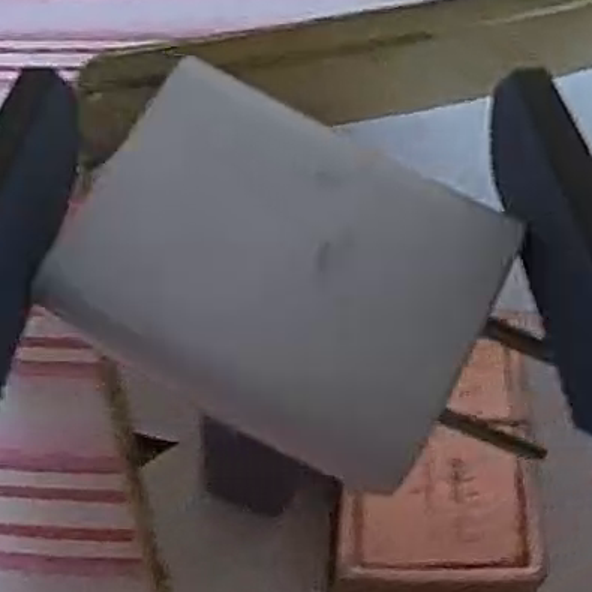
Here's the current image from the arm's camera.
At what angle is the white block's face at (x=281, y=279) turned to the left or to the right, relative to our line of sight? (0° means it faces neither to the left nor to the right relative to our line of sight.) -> 2 deg right
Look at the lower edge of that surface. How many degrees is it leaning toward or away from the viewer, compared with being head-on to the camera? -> 11 deg toward
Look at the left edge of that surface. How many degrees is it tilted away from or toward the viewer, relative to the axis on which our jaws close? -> 2 deg toward
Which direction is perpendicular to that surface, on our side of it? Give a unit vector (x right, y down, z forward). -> (0.05, -0.18, -0.98)
